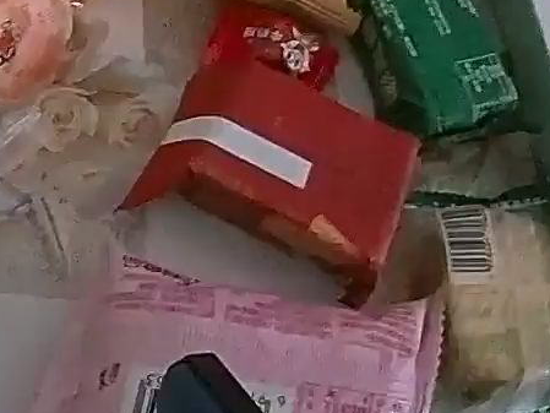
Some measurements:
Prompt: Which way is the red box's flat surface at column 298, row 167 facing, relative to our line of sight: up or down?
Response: up

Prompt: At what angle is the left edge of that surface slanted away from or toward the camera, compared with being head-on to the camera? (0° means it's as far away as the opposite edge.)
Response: 20° toward the camera

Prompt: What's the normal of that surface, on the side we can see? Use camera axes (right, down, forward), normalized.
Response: x=0.30, y=-0.30, z=-0.91

